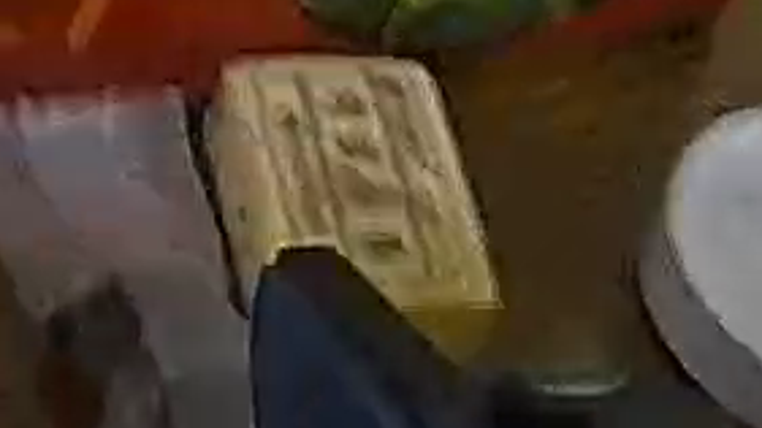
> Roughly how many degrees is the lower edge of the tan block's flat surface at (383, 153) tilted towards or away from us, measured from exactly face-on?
Towards by 41 degrees
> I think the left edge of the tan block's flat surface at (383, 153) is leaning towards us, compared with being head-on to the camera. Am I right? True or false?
True
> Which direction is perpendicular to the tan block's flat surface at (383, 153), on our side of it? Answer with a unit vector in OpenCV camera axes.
x=0.21, y=-0.61, z=-0.76
